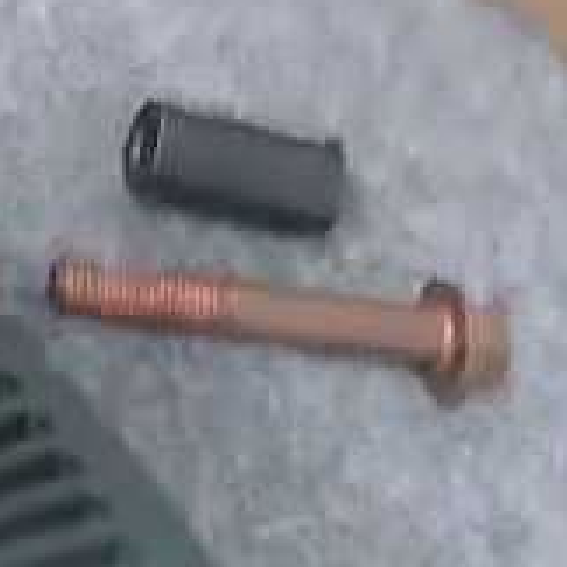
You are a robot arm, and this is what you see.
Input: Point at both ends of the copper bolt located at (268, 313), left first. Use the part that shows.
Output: (49, 283) and (509, 346)
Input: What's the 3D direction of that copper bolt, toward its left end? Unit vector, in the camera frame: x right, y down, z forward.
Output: (-0.94, -0.09, -0.34)
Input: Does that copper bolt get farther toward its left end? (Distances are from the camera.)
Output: No.
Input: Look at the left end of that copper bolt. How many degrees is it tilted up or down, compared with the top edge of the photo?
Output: 8 degrees up.
